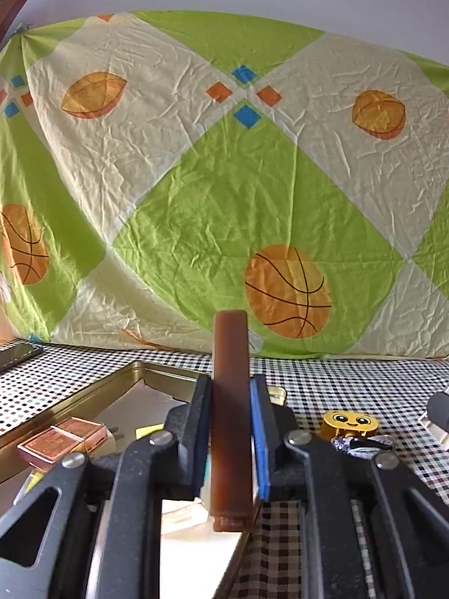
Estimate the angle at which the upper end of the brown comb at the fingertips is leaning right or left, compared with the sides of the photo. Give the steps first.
Ends: upper (231,310); lower (231,531)
Result: 0 deg.
